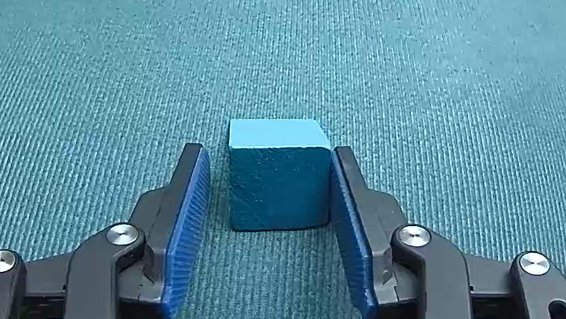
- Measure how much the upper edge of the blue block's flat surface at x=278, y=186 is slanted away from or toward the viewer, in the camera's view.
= toward by 31 degrees
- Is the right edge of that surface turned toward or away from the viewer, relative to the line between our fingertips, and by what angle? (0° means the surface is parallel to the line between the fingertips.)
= away by 4 degrees
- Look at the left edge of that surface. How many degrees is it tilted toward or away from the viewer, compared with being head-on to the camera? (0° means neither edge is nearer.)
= toward by 7 degrees
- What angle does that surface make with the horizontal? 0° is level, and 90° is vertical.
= 50 degrees
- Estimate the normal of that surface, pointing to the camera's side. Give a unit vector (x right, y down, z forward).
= (0.12, 0.45, -0.88)
